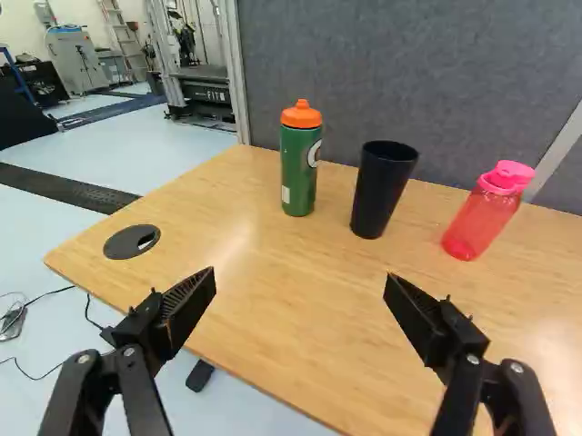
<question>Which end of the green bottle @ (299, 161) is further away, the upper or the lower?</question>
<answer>Lower.</answer>
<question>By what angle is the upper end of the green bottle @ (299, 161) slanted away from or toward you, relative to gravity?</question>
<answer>0°.</answer>
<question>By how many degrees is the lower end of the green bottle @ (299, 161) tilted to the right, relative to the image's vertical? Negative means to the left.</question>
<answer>-2</answer>
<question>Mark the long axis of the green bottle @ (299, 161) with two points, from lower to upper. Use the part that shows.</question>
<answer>(298, 215) and (301, 99)</answer>
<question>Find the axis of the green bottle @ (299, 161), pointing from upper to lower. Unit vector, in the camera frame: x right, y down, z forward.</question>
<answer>[0.00, 0.79, 0.62]</answer>
